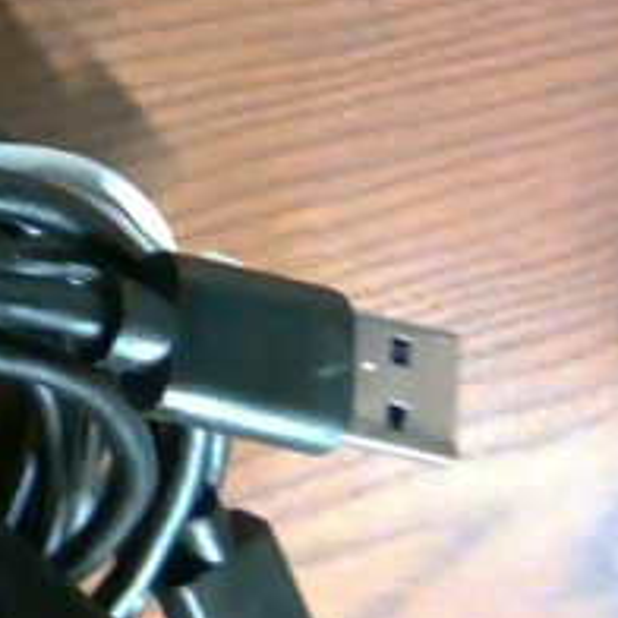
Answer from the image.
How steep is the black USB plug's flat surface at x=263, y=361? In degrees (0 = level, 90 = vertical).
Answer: 31°
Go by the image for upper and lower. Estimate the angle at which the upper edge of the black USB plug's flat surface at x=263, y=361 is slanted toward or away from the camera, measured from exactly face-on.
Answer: 0°
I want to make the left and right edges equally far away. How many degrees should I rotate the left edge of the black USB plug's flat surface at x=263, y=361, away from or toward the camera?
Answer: Turn it 36° away from the camera
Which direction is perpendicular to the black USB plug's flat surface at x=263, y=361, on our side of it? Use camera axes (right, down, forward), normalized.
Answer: [0.62, -0.05, -0.79]
